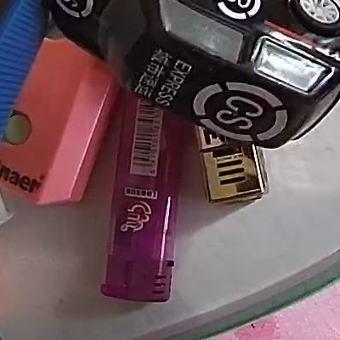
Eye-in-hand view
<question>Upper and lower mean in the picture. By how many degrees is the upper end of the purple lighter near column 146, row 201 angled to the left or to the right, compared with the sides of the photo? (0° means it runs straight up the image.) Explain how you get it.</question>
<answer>Ends: upper column 157, row 99; lower column 134, row 301
Result: 7° right</answer>
